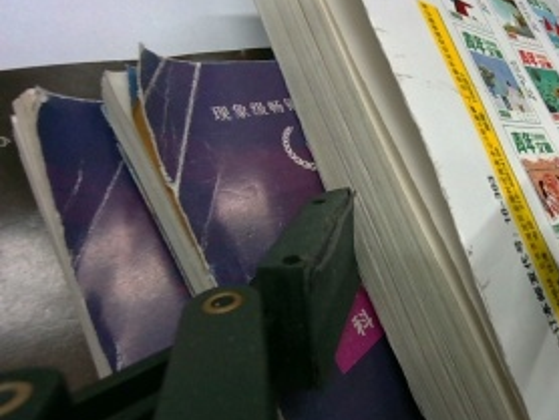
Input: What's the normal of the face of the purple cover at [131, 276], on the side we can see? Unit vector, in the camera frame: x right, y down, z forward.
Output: (0.24, -0.37, -0.90)
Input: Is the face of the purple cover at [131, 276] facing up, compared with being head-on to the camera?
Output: Yes
